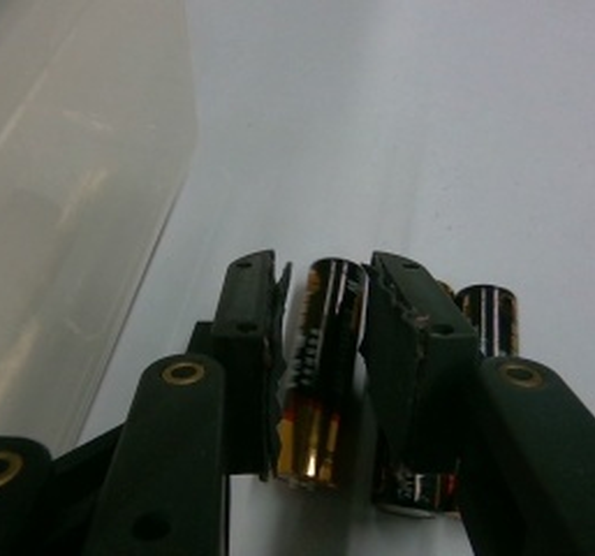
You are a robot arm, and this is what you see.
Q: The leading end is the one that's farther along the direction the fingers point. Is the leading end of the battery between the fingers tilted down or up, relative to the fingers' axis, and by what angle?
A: 48° up
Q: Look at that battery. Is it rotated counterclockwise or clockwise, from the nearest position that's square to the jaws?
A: clockwise
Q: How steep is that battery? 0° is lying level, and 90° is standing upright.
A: 5°
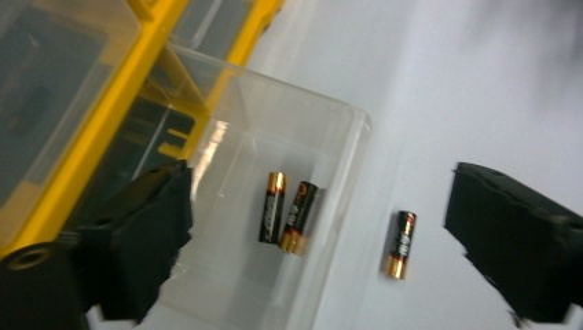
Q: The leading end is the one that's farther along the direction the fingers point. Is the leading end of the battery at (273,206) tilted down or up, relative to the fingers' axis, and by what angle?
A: 57° up
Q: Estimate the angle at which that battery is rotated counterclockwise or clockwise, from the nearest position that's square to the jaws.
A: 9° clockwise
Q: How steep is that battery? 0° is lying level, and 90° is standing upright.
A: 1°
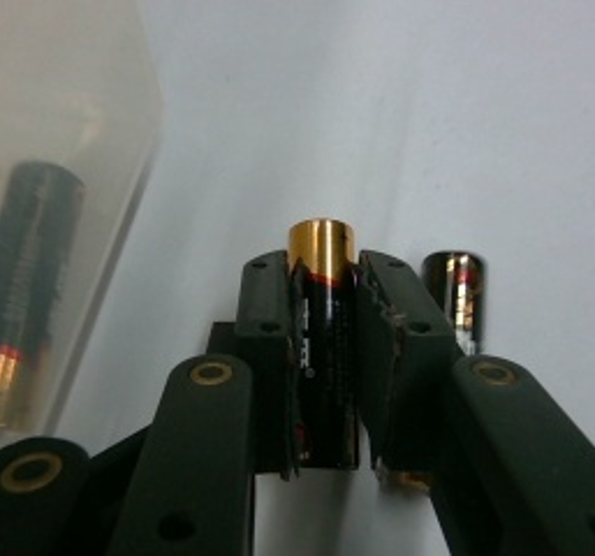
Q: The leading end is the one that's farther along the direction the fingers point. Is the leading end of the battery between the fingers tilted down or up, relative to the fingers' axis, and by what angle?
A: 57° up
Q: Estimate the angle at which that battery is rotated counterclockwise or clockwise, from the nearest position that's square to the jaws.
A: 1° counterclockwise
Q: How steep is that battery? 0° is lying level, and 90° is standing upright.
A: 6°
